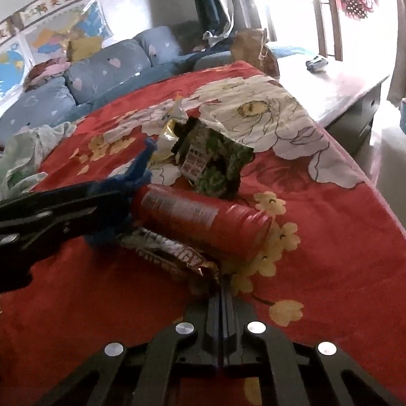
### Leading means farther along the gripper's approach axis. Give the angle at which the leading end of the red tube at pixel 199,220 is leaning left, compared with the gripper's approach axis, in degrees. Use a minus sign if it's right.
66

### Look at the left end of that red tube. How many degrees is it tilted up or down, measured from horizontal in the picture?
18 deg up

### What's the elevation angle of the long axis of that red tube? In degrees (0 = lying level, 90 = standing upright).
7 deg

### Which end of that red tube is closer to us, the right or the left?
right

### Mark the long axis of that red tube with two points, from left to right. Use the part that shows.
133,198 and 265,242

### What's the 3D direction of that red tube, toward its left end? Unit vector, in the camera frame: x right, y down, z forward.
[-0.87, -0.26, 0.43]

